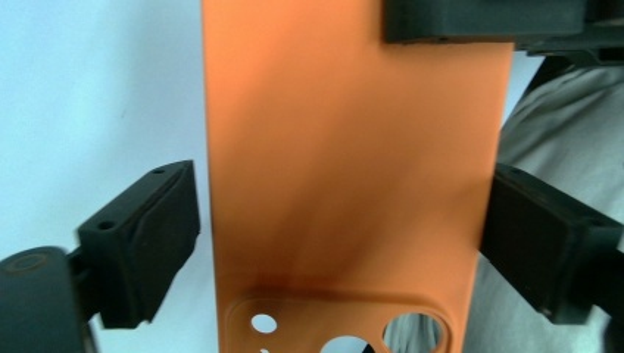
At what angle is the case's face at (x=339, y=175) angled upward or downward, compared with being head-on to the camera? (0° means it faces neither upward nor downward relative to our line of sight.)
Down by 14 degrees.
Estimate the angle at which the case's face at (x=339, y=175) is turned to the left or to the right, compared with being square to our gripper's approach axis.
Left by 2 degrees.
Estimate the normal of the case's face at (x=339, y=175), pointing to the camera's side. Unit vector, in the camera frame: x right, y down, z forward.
(-0.03, 0.25, -0.97)
